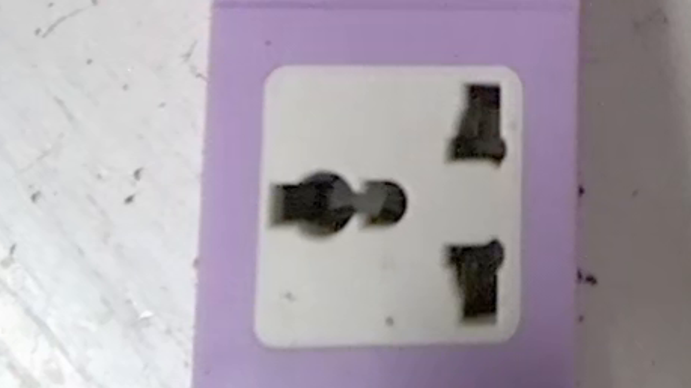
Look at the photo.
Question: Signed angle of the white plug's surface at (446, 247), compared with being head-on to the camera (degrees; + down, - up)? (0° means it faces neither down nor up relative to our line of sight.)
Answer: 5

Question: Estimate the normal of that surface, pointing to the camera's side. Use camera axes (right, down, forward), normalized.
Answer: (-0.18, 0.04, -0.98)

